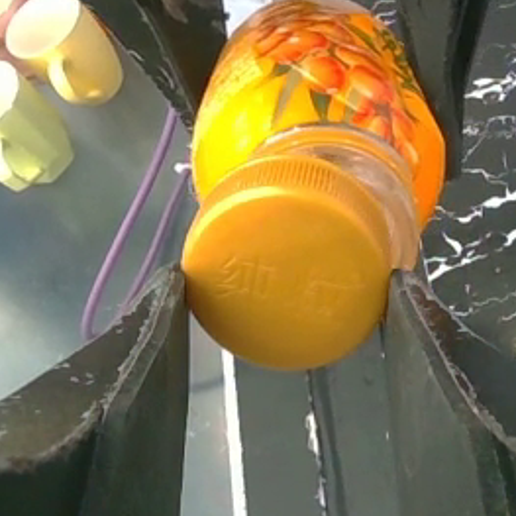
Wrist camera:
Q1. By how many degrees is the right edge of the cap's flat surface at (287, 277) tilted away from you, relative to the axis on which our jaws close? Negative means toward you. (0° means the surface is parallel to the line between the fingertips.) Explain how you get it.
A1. Normal (right, down, forward): (-0.12, 0.38, -0.92)
Line between the fingertips: (1.00, 0.00, -0.06)
Result: -4

